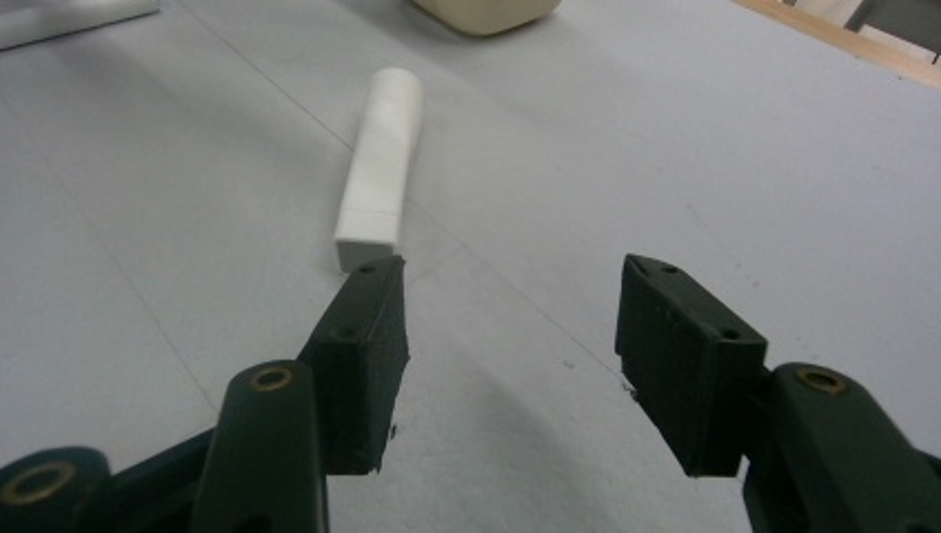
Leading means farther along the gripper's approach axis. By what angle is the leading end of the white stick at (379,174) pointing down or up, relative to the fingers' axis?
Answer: Up by 36°.
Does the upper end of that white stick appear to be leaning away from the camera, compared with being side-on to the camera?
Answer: Yes.
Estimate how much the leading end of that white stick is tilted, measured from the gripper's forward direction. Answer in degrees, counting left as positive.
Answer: -3
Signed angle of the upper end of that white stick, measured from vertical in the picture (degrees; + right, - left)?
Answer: 12
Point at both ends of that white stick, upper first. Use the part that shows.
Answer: (402,69) and (358,274)
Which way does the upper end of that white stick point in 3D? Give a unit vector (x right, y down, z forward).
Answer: (0.04, -0.81, 0.58)
